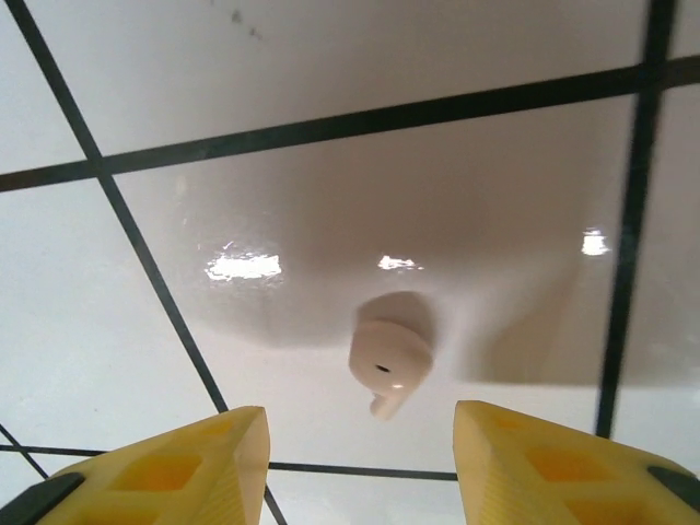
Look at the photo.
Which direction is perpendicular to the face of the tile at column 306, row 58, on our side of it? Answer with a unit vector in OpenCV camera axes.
(-0.19, 0.53, -0.83)
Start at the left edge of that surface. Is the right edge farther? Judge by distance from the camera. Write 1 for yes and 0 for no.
0
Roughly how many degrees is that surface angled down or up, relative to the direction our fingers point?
6° down
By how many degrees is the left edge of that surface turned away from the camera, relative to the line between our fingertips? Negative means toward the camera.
11
